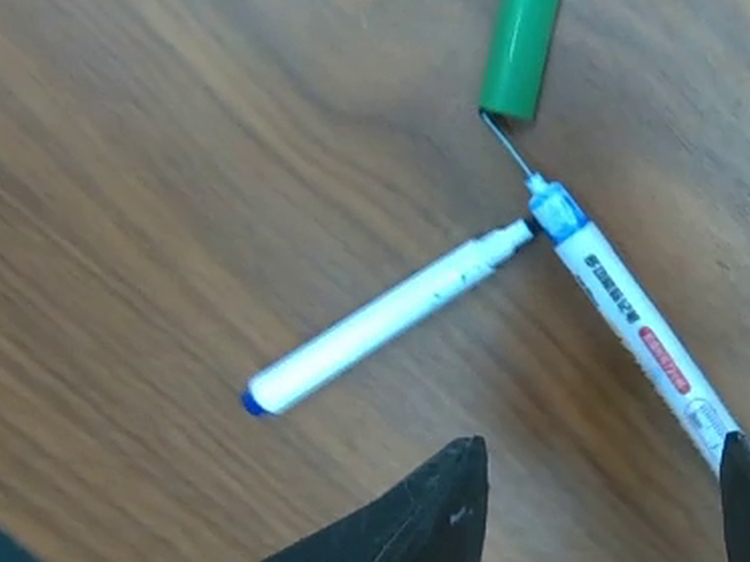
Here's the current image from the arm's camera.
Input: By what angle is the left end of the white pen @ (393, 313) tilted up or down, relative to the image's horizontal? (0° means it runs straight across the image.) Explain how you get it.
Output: Ends: left (246, 408); right (531, 224)
Result: Down by 33°.
